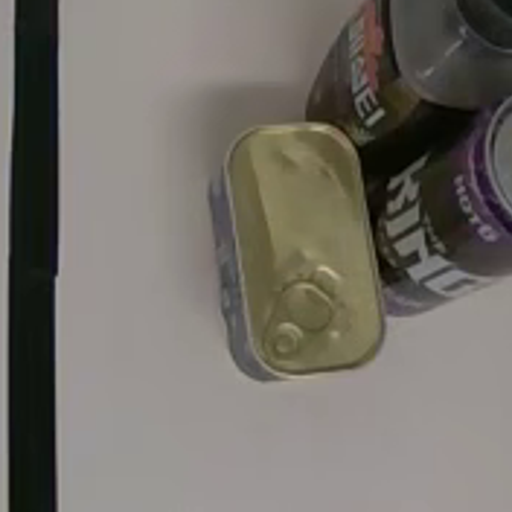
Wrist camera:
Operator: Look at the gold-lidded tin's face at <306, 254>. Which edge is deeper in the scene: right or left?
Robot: The right edge.
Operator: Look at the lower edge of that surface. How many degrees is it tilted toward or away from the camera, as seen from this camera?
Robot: 10° toward the camera.
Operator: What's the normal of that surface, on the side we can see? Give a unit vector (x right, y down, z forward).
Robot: [0.18, -0.16, -0.97]
